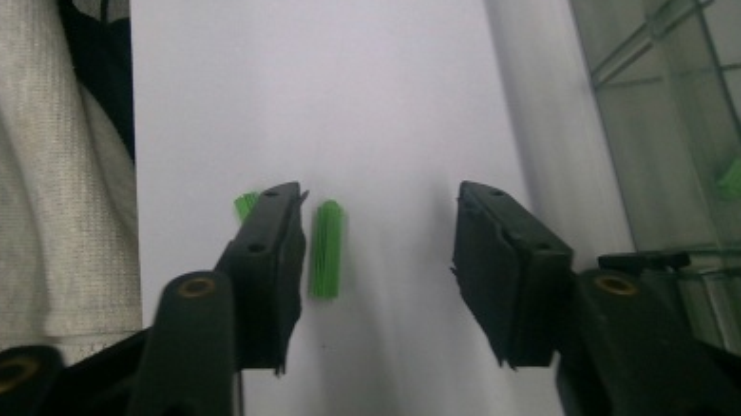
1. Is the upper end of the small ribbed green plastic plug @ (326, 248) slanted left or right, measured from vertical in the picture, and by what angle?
right by 4 degrees
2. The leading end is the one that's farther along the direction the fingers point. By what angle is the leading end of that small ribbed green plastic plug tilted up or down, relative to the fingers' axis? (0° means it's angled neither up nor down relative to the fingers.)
up by 65 degrees
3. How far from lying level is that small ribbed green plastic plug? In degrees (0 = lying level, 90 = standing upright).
2 degrees
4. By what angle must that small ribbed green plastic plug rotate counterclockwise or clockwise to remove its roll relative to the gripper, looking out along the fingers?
turn it counterclockwise by 4 degrees
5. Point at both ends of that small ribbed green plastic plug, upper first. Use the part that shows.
(329, 200) and (323, 298)
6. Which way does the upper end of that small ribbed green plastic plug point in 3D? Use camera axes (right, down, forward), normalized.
x=0.05, y=-1.00, z=0.08
